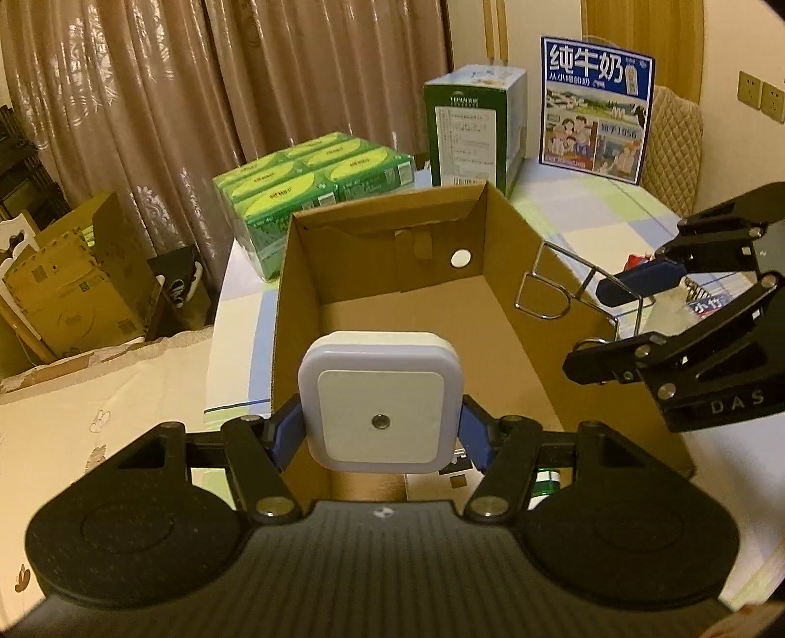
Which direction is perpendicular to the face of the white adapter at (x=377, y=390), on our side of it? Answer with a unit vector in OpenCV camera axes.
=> x=-0.04, y=0.32, z=-0.95
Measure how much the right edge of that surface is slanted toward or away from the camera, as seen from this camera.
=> 5 degrees toward
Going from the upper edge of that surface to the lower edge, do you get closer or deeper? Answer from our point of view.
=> deeper
